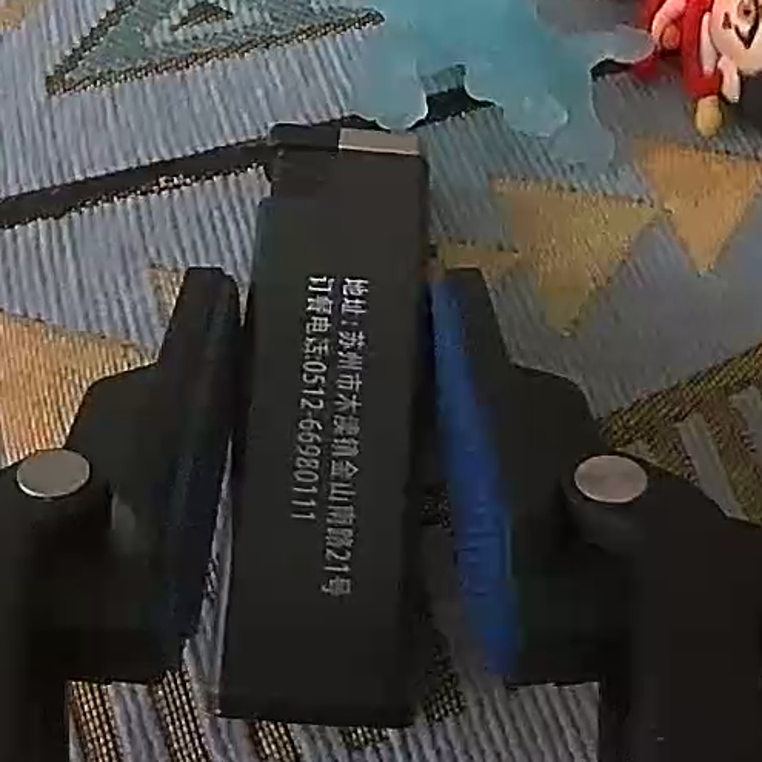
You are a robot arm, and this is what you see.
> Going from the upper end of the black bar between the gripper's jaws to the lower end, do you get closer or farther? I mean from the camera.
closer
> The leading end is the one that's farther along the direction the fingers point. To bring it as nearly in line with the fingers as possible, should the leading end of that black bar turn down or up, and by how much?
turn it 41 degrees down
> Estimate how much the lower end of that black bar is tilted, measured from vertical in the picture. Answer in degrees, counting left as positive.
3
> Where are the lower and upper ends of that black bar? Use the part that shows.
(314, 724) and (343, 131)
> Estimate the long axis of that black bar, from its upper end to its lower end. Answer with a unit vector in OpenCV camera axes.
[-0.02, 0.97, -0.24]
